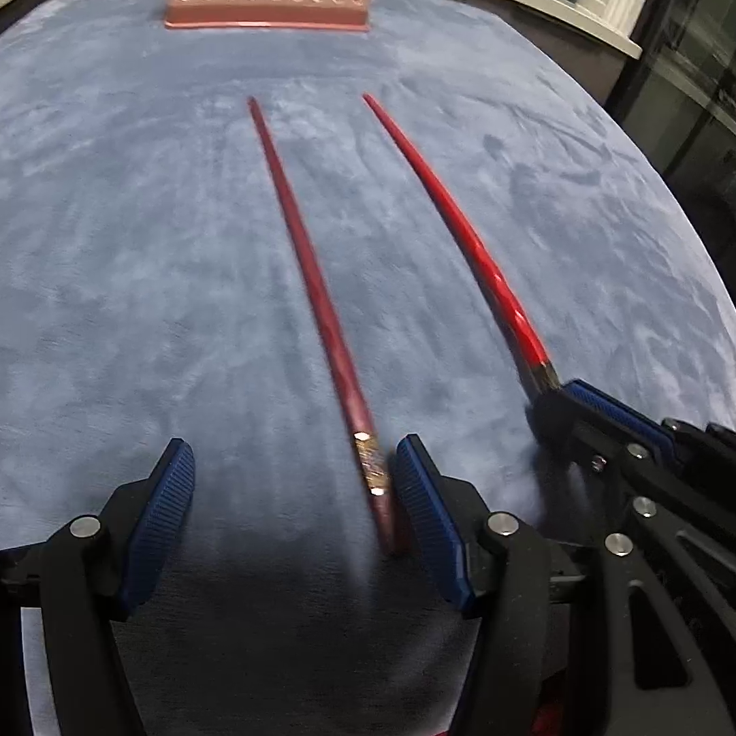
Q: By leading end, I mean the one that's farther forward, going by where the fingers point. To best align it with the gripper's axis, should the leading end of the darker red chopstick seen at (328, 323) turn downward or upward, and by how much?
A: turn it downward by 47 deg
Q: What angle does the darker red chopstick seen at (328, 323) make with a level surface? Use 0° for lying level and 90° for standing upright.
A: 0 deg
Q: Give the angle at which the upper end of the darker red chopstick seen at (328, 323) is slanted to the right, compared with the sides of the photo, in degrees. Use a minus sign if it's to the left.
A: -18
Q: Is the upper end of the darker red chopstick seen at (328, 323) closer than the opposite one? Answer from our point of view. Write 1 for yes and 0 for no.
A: 0
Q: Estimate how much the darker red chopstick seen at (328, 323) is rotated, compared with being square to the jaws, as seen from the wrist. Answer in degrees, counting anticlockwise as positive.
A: 18
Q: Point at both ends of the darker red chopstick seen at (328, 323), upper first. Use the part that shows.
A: (251, 97) and (396, 551)
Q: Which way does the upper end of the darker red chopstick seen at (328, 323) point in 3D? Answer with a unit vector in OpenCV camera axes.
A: [-0.30, -0.89, 0.33]
